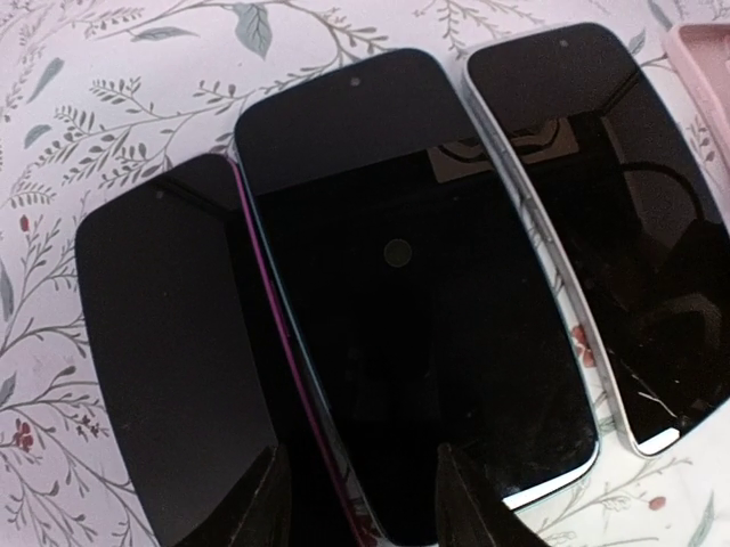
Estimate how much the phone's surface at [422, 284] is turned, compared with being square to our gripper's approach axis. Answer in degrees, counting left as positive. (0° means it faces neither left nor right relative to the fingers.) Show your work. Normal (right, down, forward): (-0.08, -0.13, -0.99)
Fingers: (0.00, -0.44, 0.90)
Result: 6
